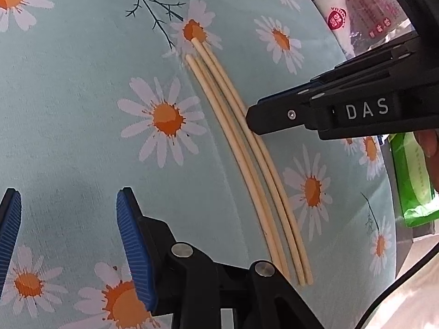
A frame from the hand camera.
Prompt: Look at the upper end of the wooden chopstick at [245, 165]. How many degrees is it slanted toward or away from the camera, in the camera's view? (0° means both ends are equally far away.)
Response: Toward by 5°

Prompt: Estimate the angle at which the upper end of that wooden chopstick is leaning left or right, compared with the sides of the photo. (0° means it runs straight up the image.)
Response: Left by 22°

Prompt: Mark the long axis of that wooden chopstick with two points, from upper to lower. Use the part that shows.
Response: [189, 54] and [283, 281]

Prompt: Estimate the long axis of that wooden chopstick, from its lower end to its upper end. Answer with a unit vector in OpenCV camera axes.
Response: [-0.42, -0.91, -0.03]

